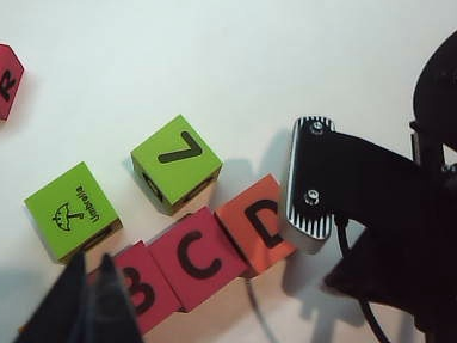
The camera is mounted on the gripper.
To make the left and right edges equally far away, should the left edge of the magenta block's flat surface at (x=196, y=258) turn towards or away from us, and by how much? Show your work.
Normal (right, down, forward): (0.11, -0.23, -0.97)
Result: Turn it 3 deg away from us.
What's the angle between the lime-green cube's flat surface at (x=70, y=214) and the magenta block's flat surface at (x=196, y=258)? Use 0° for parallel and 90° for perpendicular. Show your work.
Normal (right, down, forward): (0.10, -0.22, -0.97)
Other normal: (0.11, -0.23, -0.97)
Result: 1 deg.
